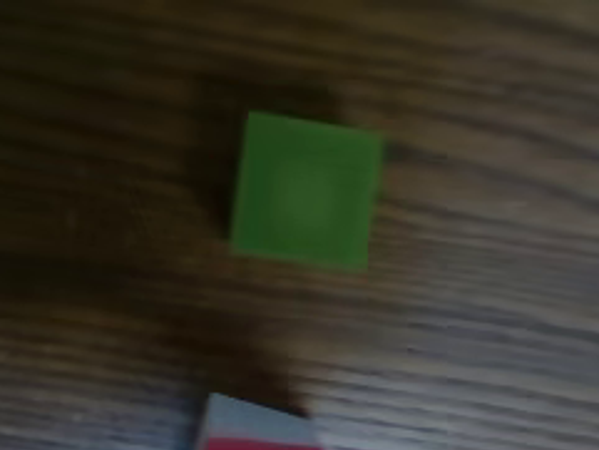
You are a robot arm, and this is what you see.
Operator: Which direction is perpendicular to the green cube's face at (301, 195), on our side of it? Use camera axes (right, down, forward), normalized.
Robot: [0.09, -0.03, -1.00]
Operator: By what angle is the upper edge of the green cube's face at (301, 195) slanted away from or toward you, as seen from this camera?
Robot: Away by 4°
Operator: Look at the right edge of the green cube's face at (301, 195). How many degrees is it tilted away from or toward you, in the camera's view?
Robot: Away by 5°
